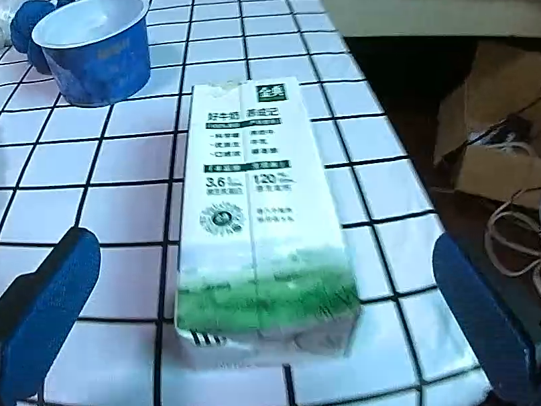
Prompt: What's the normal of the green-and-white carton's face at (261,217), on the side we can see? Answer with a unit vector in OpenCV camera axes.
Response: [-0.02, -0.67, -0.74]

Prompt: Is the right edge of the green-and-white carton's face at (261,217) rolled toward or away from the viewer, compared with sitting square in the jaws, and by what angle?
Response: 2 degrees toward.

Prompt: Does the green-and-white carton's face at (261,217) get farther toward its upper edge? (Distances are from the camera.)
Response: Yes.

